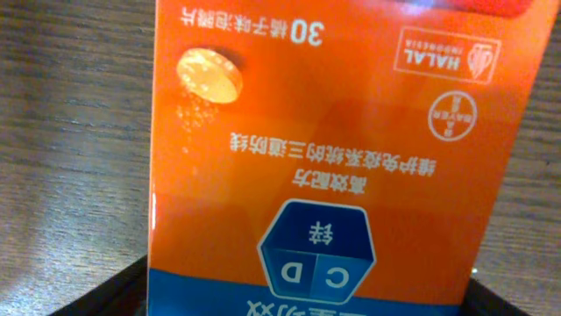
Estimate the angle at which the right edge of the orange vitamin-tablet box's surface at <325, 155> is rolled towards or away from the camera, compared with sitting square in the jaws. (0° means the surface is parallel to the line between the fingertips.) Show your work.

Normal (right, down, forward): (0.02, 0.21, -0.98)
Line between the fingertips: (1.00, 0.01, 0.00)
Result: 1° away

